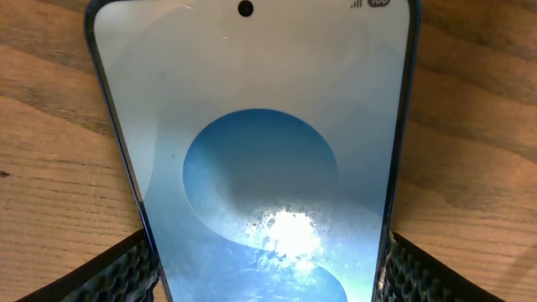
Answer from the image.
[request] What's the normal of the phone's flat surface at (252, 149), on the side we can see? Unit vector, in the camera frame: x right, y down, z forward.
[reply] x=-0.02, y=0.37, z=-0.93
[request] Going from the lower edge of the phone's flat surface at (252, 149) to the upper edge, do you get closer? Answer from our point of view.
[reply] Yes.
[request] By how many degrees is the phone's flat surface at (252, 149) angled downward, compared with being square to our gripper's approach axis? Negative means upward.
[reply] -4
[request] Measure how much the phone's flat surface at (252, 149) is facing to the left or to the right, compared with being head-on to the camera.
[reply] 4 deg left.
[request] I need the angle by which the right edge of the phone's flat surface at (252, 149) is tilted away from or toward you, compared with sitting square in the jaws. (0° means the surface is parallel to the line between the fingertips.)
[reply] 0 deg.
